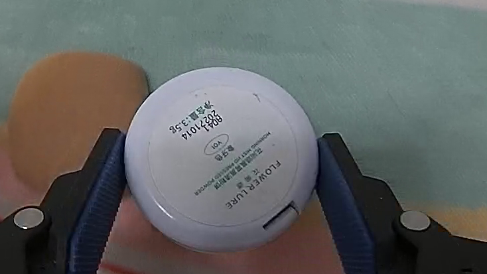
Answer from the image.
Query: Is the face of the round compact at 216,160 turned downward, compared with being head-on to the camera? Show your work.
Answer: Normal (right, down, forward): [0.07, -0.31, -0.95]
Result: no
